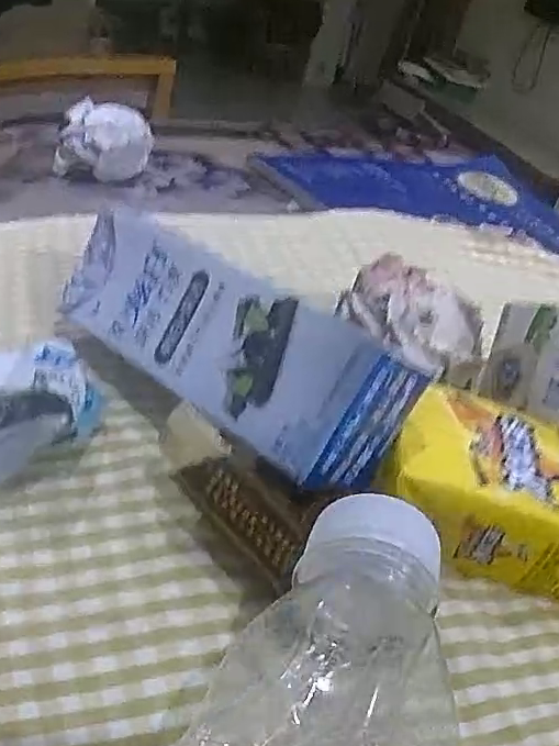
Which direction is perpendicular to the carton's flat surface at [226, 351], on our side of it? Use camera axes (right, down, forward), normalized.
x=-0.56, y=-0.21, z=-0.80
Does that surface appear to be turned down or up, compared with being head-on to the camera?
up
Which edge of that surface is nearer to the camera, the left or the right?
the right edge
